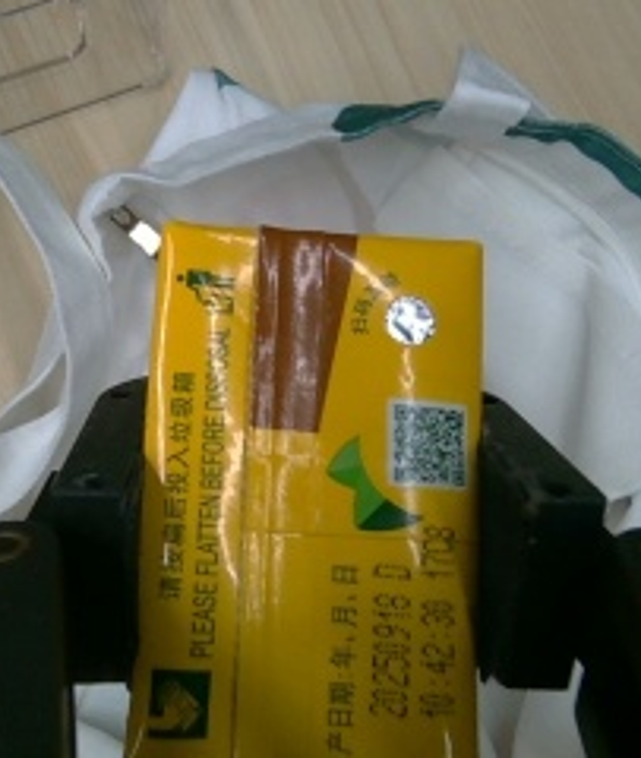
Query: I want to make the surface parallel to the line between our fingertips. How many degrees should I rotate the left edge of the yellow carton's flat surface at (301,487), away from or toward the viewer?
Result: Turn it toward the viewer by 2 deg
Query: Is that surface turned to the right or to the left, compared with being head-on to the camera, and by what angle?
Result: Right by 4 deg
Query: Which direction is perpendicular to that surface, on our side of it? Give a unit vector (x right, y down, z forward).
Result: (0.10, -0.17, -0.98)
